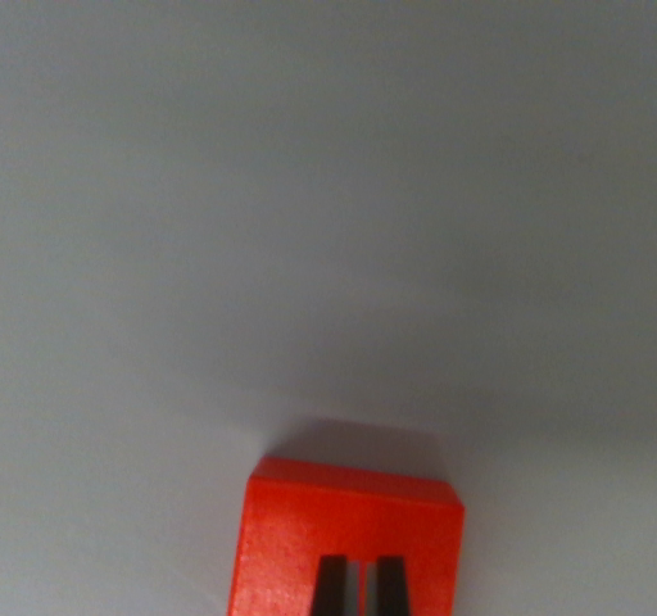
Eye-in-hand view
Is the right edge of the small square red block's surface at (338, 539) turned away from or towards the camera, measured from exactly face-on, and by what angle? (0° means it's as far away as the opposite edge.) 1 deg away
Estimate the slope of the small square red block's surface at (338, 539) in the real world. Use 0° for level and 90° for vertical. 3 deg
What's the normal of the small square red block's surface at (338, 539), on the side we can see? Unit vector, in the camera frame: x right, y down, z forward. (0.00, -0.04, -1.00)
